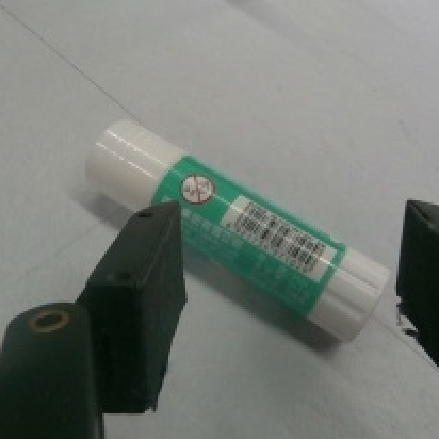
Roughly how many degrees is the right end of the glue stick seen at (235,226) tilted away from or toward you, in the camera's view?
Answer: Toward me by 13 deg.
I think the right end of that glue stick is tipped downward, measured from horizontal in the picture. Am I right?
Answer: Yep.
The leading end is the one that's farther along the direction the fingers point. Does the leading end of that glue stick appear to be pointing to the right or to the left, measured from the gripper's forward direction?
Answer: To the left.
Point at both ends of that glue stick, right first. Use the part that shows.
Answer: (370,314) and (99,137)
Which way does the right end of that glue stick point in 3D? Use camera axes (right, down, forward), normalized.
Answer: (0.81, 0.53, -0.24)
